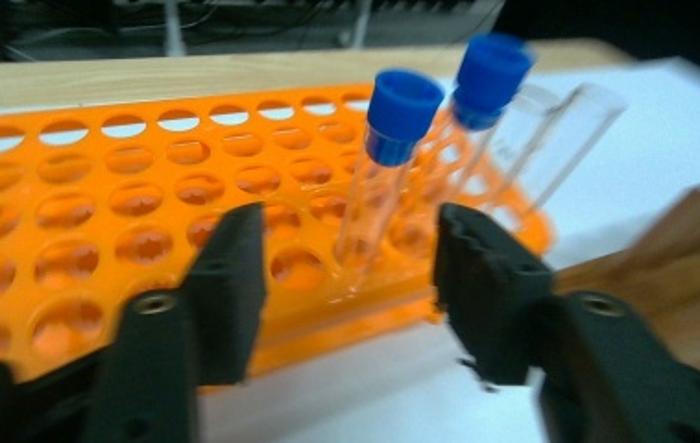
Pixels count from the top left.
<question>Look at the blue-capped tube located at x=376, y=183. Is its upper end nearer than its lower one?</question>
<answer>Yes</answer>
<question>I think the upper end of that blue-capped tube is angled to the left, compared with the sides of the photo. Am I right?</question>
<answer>No</answer>
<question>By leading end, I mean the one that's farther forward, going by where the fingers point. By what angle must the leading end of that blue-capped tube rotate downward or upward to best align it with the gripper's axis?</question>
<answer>Turn it 58 deg up</answer>
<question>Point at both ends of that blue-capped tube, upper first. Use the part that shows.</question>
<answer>x=413, y=72 and x=342, y=288</answer>
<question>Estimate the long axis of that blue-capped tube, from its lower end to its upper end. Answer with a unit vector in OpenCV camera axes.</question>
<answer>(0.18, -0.64, -0.74)</answer>
